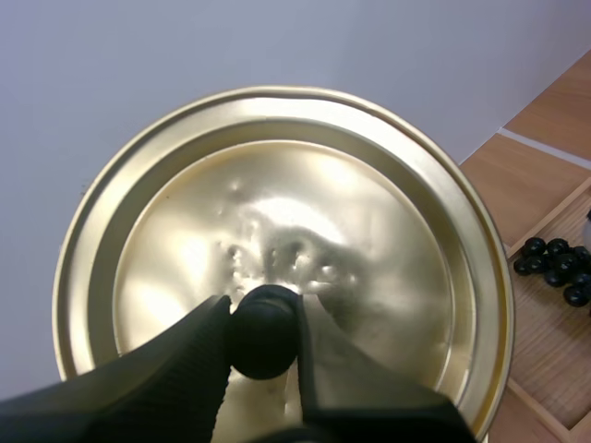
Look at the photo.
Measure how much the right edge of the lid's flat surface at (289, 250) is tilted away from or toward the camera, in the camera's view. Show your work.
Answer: Normal (right, down, forward): [-0.12, -0.02, -0.99]
Result: 8° toward the camera
